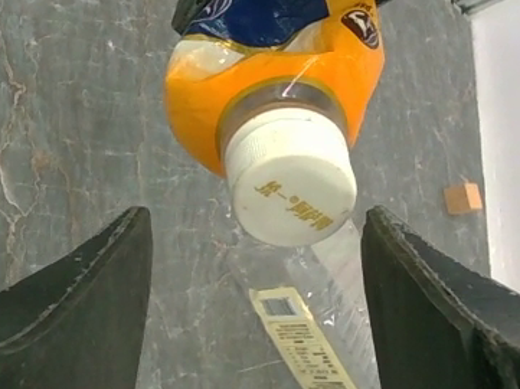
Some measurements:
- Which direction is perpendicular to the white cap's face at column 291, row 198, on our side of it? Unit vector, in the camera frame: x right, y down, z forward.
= x=0.03, y=0.65, z=-0.76
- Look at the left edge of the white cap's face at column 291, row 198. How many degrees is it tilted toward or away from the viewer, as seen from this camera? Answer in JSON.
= {"direction": "toward", "degrees": 5}
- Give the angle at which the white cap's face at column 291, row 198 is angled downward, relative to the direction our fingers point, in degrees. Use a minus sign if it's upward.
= -14
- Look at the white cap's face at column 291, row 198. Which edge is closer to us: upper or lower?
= the upper edge
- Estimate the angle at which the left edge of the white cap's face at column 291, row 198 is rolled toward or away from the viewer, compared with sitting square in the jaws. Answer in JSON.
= {"direction": "toward", "degrees": 2}
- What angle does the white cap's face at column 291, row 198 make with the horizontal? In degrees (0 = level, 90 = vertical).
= 67°
